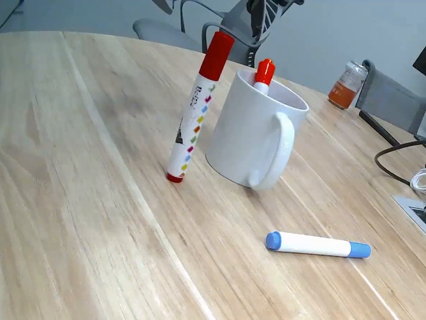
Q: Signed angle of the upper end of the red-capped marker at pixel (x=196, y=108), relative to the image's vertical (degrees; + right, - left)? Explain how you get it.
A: Ends: upper (x=226, y=33); lower (x=172, y=181)
Result: 20
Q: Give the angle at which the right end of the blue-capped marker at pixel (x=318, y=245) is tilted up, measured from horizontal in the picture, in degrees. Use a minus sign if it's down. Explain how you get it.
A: Ends: right (x=371, y=252); left (x=265, y=239)
Result: -7
